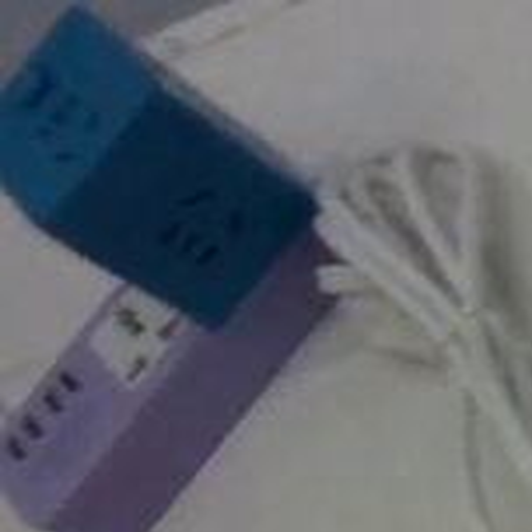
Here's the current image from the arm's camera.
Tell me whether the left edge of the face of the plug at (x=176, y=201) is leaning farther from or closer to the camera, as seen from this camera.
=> closer to the camera
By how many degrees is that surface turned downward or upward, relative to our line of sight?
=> 32° downward
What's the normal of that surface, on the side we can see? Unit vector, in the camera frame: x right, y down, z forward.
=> (0.34, 0.53, -0.78)
